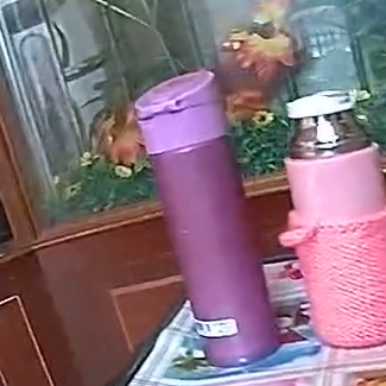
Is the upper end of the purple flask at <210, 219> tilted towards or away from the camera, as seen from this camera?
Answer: towards the camera
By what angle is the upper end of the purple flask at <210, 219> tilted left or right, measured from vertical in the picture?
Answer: 14 degrees left
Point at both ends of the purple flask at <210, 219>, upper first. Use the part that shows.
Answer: <174, 77> and <246, 363>
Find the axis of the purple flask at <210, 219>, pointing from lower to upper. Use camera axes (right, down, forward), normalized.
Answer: [-0.25, -0.96, -0.15]
